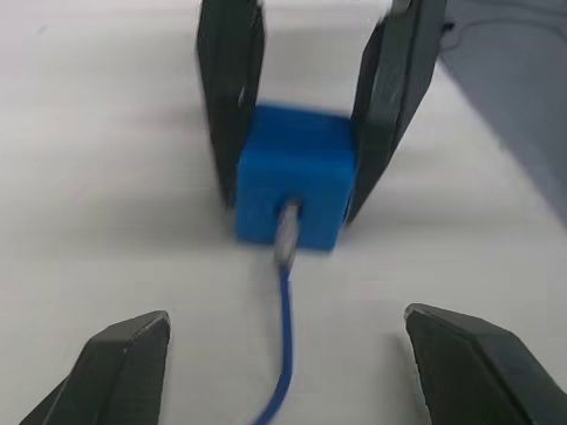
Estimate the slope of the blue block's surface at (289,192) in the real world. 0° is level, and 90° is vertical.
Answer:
83°
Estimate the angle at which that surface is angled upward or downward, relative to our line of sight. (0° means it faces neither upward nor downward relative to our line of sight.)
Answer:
31° down
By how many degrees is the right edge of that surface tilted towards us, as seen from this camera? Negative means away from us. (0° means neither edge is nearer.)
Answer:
5
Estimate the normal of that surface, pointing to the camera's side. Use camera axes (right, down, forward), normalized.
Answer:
x=-0.09, y=0.54, z=-0.83
